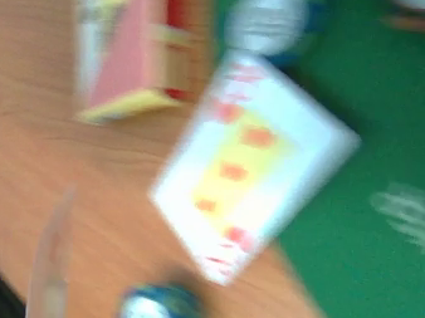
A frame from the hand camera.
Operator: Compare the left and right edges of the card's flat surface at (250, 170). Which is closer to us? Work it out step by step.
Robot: Normal (right, down, forward): [-0.66, -0.02, -0.75]
Result: Right.
